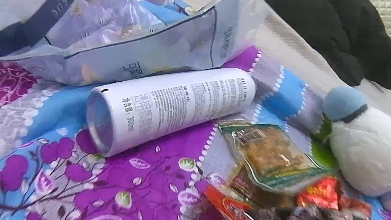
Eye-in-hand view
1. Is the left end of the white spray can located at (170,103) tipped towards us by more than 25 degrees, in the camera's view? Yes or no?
yes
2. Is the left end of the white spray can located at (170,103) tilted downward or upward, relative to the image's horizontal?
down
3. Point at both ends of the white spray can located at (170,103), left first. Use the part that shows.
(89,130) and (255,85)
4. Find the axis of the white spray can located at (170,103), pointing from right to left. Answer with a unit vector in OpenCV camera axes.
(-0.70, 0.19, -0.69)
